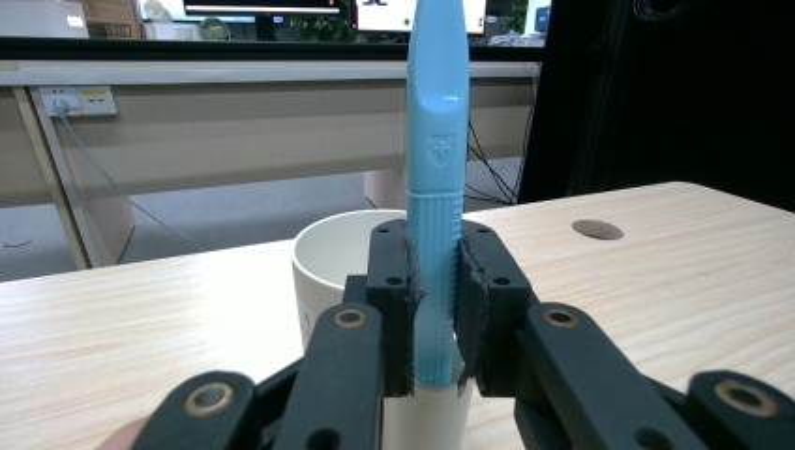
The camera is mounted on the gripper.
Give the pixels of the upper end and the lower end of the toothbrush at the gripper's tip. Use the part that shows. (438, 0) and (434, 385)
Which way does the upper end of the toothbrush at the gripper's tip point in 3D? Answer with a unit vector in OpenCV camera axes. [-0.02, -0.95, -0.31]
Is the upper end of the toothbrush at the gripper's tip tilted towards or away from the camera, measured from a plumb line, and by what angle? Away from the camera by 7°
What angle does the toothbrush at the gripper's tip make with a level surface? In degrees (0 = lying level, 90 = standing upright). 83°
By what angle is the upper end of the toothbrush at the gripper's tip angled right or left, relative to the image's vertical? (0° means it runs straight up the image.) Right by 1°
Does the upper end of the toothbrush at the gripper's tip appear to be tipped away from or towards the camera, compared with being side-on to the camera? Towards the camera
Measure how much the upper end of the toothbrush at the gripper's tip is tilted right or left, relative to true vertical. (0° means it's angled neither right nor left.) Left by 2°
